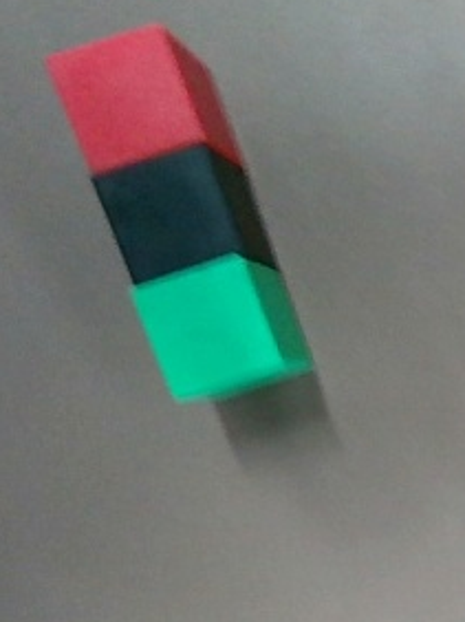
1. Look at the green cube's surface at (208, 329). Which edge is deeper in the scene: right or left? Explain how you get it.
Normal (right, down, forward): x=-0.31, y=0.00, z=-0.95
Result: left
